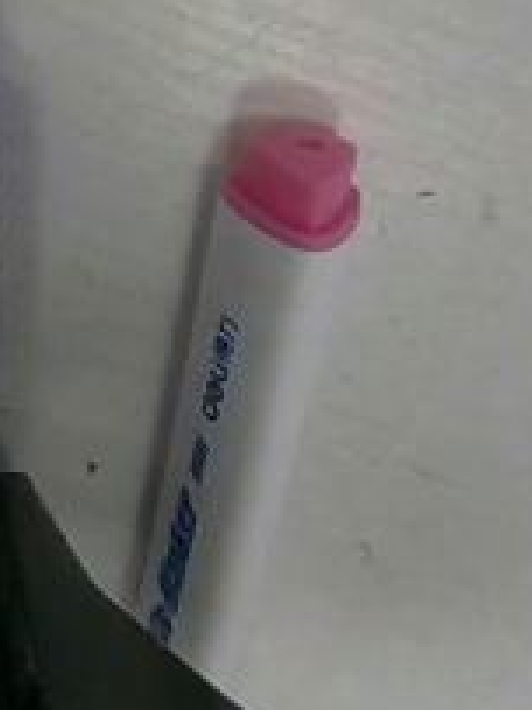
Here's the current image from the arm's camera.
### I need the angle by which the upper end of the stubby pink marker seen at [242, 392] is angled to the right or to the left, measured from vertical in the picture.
12 deg right

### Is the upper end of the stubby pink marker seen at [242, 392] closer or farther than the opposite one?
Closer

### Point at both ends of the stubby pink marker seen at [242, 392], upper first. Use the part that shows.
[301, 119] and [182, 668]

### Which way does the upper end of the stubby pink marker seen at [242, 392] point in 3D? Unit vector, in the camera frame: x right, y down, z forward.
x=0.18, y=-0.80, z=-0.57

